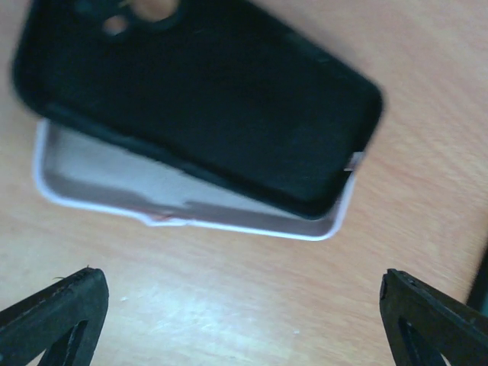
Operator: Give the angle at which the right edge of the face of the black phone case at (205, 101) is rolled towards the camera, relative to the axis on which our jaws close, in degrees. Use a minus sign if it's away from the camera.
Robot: -16
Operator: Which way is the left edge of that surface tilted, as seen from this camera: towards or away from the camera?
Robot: Towards.
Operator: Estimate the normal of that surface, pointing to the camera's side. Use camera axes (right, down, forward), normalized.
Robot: x=0.27, y=0.25, z=-0.93
